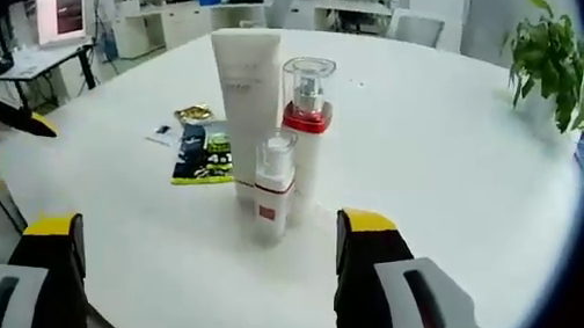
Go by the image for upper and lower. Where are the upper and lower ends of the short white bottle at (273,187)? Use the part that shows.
(276,129) and (268,244)
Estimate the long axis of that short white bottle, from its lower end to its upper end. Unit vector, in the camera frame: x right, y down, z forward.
x=0.06, y=-0.81, z=-0.58
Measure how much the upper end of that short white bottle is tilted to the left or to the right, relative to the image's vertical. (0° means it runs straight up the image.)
Right by 4 degrees
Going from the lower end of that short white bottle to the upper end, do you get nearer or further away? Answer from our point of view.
Nearer
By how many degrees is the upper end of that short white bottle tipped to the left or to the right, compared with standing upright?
0 degrees
